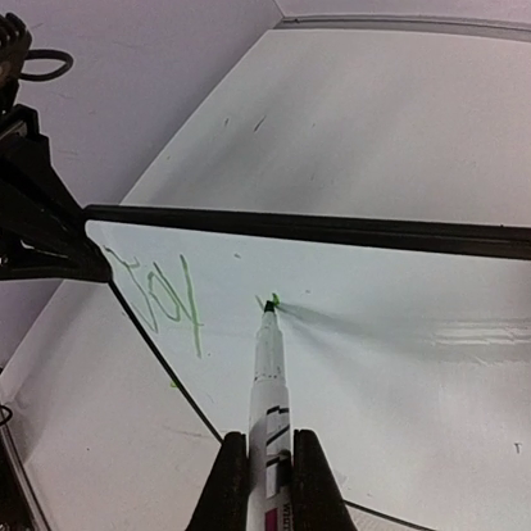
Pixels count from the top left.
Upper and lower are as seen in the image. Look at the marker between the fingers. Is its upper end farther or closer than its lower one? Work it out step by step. Ends: upper <270, 298>; lower <269, 530>
Axis, lower to upper (right, down, forward): x=0.01, y=-0.42, z=0.91
Result: Farther.
